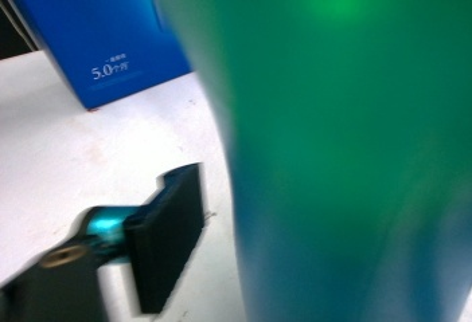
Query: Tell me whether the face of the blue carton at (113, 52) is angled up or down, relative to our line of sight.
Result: down
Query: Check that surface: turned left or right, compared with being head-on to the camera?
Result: right
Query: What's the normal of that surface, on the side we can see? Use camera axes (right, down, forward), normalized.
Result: [0.55, 0.51, -0.66]
